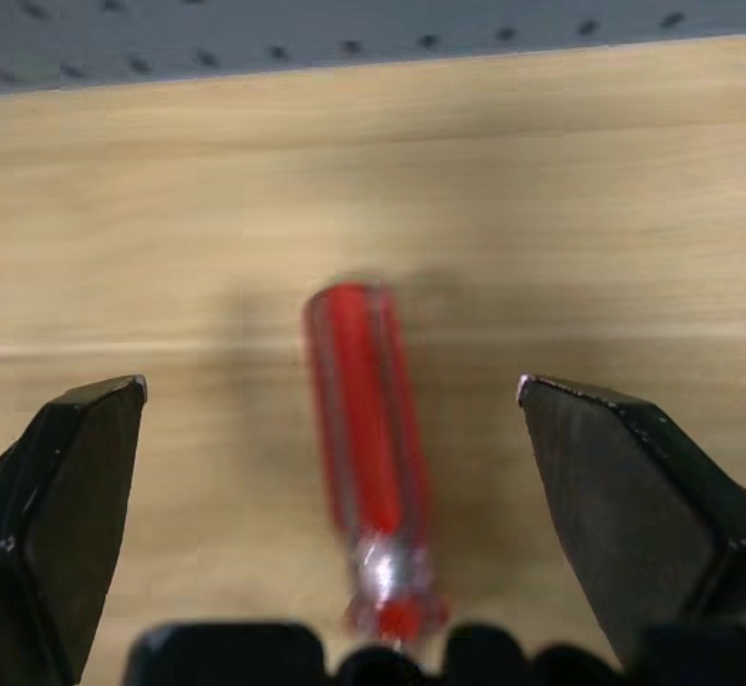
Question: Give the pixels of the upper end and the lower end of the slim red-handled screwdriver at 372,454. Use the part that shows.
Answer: 347,282 and 400,647

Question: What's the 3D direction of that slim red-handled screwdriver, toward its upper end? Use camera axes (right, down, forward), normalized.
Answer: (-0.15, -0.95, 0.29)

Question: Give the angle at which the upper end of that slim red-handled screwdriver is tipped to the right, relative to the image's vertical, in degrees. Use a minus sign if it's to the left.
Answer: -8

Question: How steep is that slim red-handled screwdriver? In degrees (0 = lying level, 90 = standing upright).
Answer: 2 degrees

